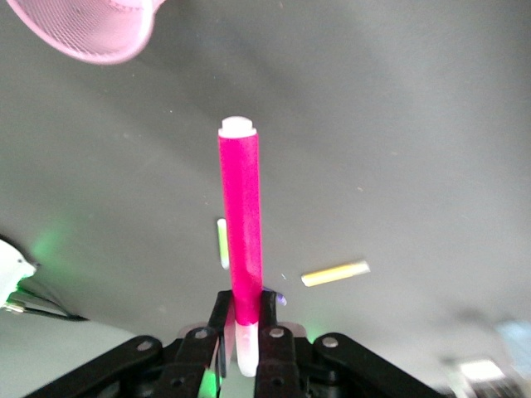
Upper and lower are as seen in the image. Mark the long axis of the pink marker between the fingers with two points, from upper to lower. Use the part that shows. (237, 117) and (249, 376)
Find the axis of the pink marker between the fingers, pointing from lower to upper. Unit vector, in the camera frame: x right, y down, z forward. (-0.01, -0.92, -0.39)
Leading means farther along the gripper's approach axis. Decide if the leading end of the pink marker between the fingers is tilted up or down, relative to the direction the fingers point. down
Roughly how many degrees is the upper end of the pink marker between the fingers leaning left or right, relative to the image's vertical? 3° left
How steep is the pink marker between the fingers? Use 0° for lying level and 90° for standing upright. 24°
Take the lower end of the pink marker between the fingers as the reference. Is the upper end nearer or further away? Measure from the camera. nearer
